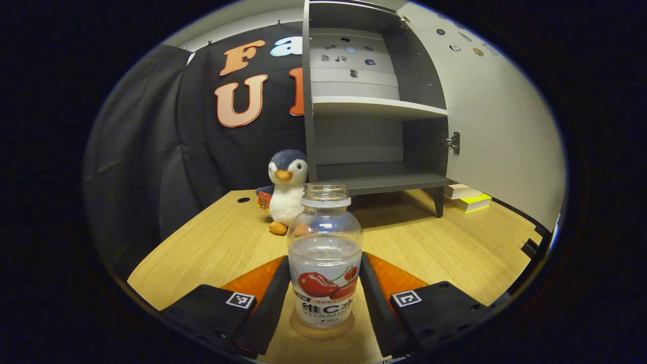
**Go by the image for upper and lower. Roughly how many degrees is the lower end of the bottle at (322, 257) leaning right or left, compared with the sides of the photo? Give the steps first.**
Ends: lower (320, 329); upper (324, 183)
Result: Left by 2°

